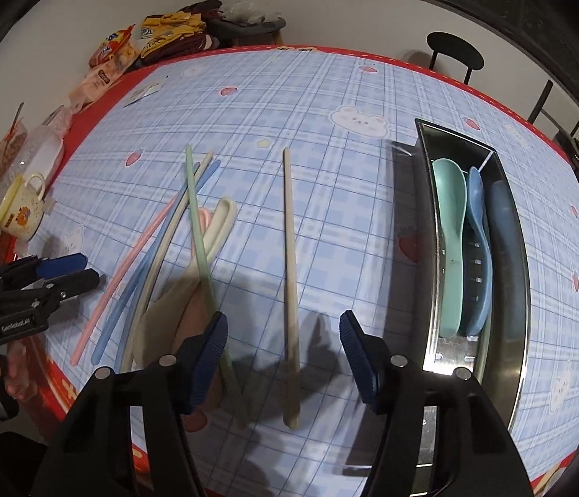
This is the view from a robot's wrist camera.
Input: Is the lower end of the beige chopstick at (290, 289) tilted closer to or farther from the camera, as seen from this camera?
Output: Closer
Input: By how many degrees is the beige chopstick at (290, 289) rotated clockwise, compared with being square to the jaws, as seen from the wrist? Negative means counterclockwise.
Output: -1
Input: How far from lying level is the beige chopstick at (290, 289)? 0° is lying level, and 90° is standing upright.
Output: 1°
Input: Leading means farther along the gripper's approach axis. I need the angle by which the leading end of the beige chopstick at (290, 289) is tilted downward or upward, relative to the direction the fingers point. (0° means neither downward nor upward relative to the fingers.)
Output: 53° up
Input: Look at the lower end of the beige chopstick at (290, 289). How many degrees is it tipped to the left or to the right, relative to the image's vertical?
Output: 1° right
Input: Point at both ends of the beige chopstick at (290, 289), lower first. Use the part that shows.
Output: (292, 429) and (286, 147)
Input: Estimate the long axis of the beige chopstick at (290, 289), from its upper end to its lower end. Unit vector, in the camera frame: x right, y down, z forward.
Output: x=0.02, y=0.91, z=-0.41
